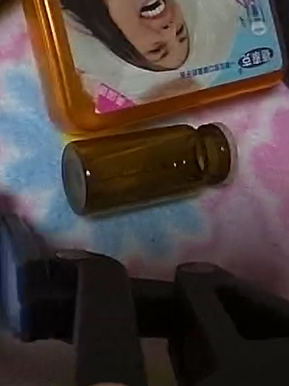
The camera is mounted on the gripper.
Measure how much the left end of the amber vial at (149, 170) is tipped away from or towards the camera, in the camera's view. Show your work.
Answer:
Ends: left (63, 186); right (234, 152)
Axis, right to left (right, down, forward): x=-0.90, y=0.18, z=-0.40
Result: 25 deg towards.
